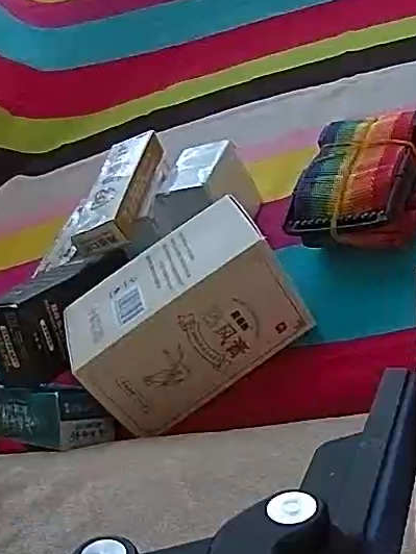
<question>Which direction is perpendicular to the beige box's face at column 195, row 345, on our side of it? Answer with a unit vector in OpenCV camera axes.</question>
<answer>[0.24, 0.43, -0.87]</answer>
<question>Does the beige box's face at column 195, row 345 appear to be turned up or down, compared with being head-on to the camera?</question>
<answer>down</answer>
